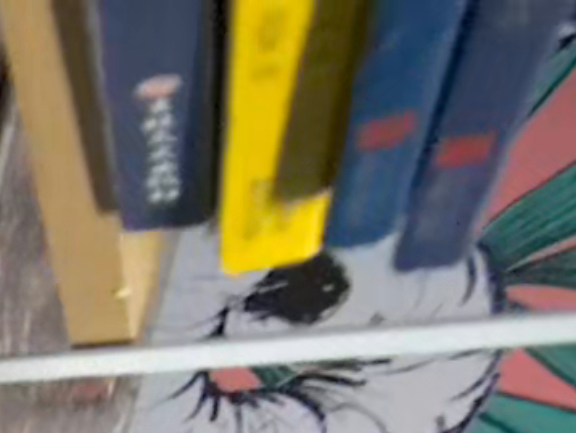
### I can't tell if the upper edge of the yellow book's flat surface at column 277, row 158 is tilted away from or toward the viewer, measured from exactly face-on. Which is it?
Toward.

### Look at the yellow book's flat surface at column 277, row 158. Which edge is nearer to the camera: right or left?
Right.

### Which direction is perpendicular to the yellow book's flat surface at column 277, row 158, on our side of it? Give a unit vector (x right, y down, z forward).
(-0.18, 0.90, -0.39)

